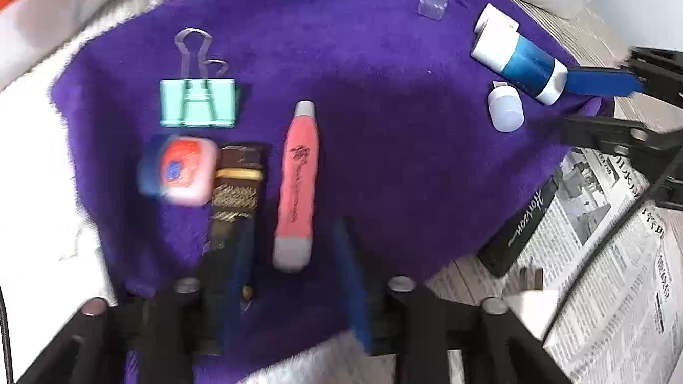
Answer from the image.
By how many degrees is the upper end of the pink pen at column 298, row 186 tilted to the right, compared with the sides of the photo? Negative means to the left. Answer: 4
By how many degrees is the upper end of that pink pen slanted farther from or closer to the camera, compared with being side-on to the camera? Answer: 24 deg farther
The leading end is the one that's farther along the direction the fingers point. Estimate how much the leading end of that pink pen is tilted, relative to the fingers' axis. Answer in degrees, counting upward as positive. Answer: 45
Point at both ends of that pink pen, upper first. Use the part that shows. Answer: column 304, row 100 and column 291, row 272
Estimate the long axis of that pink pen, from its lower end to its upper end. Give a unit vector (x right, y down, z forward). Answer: x=0.01, y=-0.93, z=0.37
